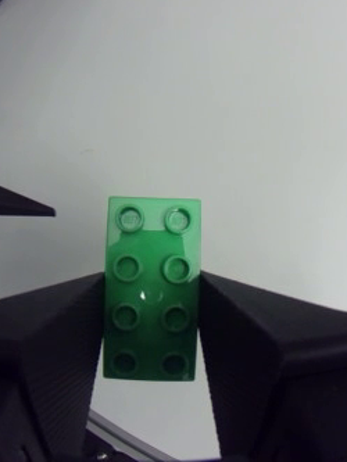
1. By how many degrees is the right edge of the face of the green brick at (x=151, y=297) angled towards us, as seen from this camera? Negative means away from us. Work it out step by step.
Normal (right, down, forward): (0.07, -0.04, -1.00)
Result: 0
